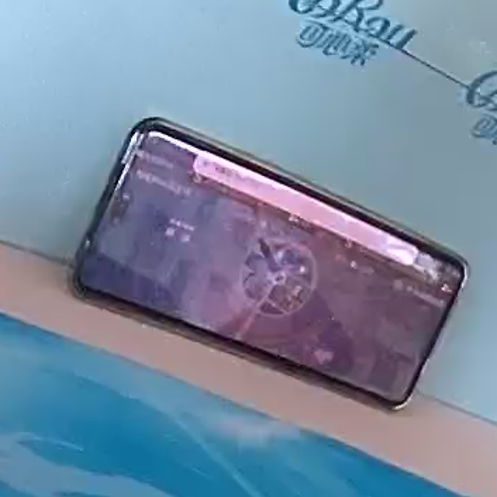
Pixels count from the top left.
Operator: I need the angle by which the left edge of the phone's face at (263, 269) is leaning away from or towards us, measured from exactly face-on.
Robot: 17 degrees towards
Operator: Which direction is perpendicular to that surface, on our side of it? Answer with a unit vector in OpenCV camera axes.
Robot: x=0.27, y=0.08, z=-0.96
